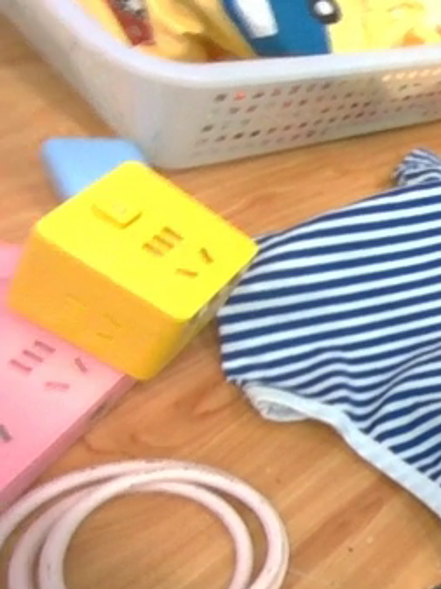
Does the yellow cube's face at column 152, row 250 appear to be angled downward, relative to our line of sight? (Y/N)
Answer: N
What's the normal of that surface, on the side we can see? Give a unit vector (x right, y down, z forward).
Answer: (0.31, -0.49, -0.81)
